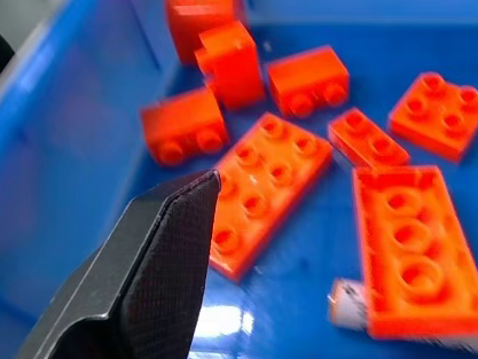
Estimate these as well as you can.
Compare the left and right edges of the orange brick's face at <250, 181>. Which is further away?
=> left
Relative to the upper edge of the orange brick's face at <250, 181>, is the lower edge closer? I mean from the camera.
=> yes
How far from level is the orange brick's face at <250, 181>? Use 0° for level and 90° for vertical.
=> 2°
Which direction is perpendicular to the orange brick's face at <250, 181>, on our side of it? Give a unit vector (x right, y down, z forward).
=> x=-0.14, y=-0.55, z=-0.83
